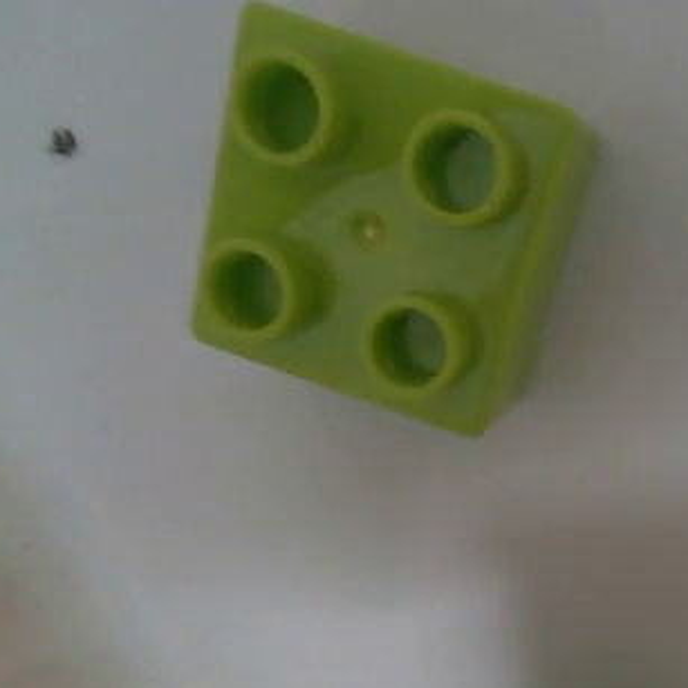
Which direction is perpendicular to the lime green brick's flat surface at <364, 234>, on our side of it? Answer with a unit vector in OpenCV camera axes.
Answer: [-0.39, 0.19, -0.90]
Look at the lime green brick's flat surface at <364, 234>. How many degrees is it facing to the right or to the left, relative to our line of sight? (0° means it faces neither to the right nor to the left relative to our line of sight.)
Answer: left by 22°
